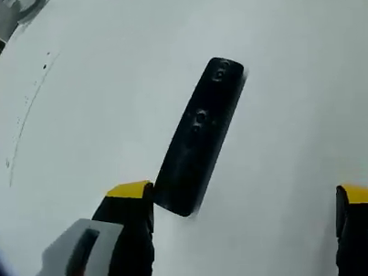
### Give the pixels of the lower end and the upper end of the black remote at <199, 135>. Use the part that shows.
<174, 212> and <228, 59>

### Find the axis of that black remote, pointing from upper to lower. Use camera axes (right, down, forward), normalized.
[-0.36, 0.92, -0.14]

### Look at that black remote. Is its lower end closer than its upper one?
yes

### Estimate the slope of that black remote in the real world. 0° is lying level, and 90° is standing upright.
1°

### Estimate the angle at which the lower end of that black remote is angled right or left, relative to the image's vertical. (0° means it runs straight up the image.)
19° left

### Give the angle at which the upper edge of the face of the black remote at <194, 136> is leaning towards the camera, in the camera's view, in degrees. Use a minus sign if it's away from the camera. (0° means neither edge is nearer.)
-14

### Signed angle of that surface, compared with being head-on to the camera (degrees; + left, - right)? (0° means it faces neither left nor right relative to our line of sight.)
11

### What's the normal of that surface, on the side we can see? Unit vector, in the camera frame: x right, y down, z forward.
[-0.23, -0.23, -0.94]

